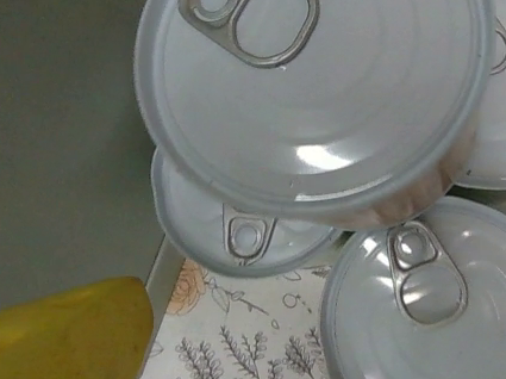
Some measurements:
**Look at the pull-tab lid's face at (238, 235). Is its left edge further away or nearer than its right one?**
Further away

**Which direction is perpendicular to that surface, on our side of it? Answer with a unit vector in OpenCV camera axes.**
x=-0.30, y=0.01, z=-0.95

